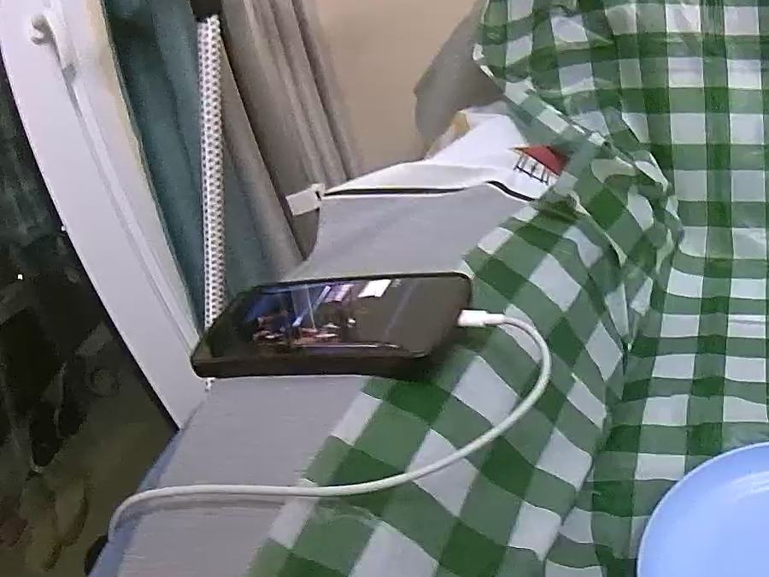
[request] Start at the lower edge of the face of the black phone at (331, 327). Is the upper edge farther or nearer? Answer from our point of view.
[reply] Farther
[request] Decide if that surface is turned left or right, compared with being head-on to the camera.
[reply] Left
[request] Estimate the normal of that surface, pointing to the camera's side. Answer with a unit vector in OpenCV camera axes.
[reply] x=-0.24, y=-0.83, z=-0.50
